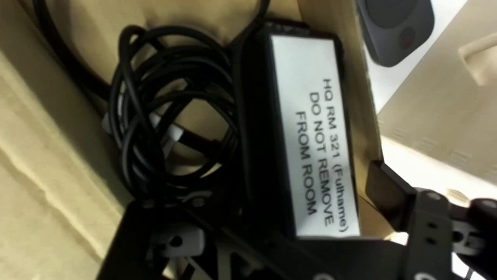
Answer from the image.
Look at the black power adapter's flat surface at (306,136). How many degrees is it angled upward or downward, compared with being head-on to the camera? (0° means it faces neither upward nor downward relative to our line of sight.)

up by 4°

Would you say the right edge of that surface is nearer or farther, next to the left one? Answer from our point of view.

farther

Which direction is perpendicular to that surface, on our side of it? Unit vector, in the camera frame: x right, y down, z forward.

[0.49, -0.05, -0.87]

